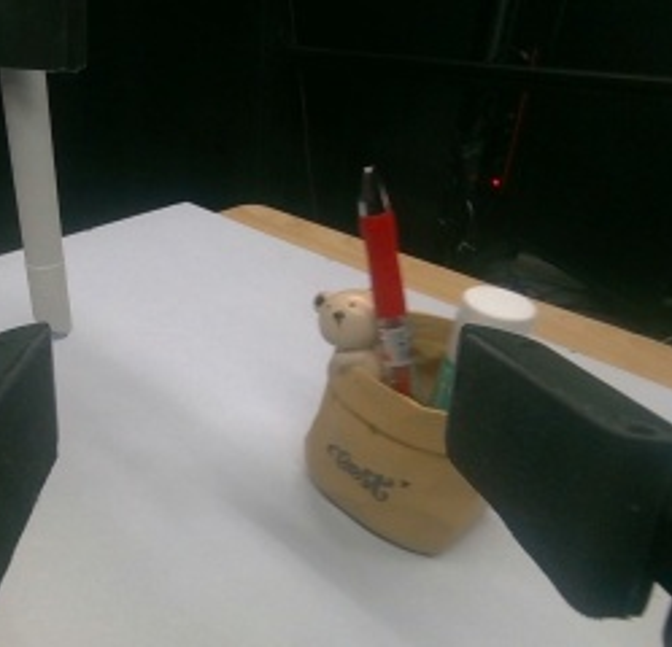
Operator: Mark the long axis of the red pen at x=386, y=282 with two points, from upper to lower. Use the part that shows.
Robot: x=369, y=167 and x=402, y=395
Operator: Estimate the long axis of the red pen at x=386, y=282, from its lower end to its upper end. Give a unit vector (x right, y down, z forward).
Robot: (-0.16, -0.91, -0.38)
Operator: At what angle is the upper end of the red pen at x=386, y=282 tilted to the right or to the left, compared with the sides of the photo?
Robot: Left by 8°
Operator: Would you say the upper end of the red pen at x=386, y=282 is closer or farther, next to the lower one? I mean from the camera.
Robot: Closer
